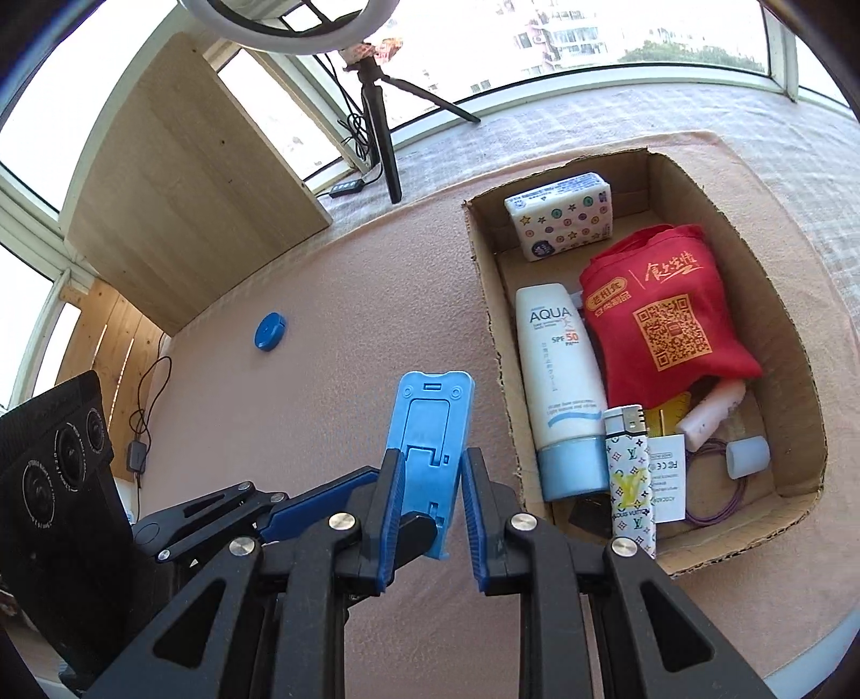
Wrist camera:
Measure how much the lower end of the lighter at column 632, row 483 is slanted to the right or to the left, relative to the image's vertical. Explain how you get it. Ends: lower column 638, row 561; upper column 619, row 406
Result: 7° to the right
